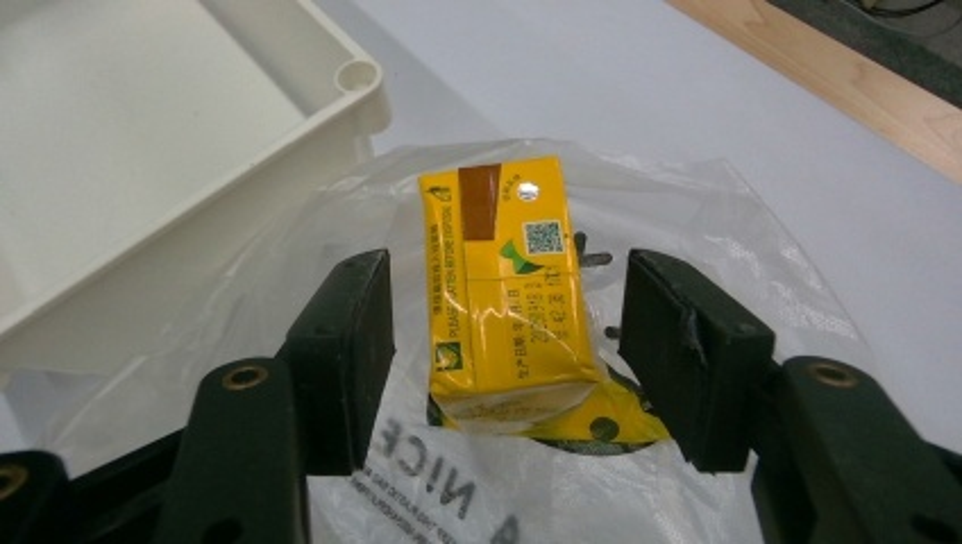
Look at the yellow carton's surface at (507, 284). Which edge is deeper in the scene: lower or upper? upper
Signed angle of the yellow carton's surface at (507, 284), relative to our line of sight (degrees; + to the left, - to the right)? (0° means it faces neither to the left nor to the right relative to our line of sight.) 2
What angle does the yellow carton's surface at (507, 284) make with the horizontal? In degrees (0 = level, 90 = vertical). 2°
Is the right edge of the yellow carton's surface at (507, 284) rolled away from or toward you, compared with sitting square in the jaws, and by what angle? 5° toward
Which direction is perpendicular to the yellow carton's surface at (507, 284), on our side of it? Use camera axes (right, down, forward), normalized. [-0.08, -0.37, -0.92]
